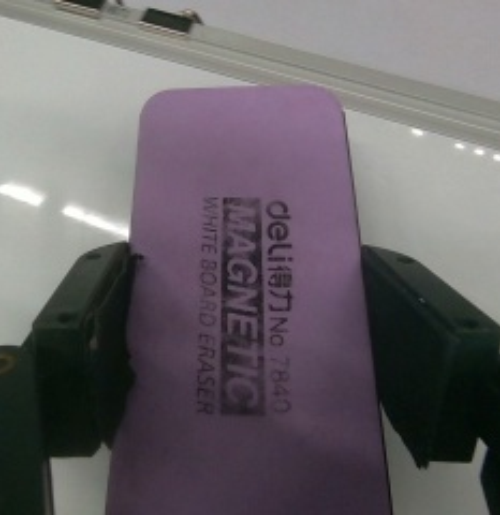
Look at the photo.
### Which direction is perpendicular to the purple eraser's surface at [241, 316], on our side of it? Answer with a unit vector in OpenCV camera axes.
x=0.04, y=-0.35, z=-0.93

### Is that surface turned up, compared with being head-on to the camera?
yes

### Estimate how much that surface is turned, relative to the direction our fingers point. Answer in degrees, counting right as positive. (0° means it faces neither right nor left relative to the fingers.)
-6

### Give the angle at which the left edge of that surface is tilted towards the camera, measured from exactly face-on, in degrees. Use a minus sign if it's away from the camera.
1

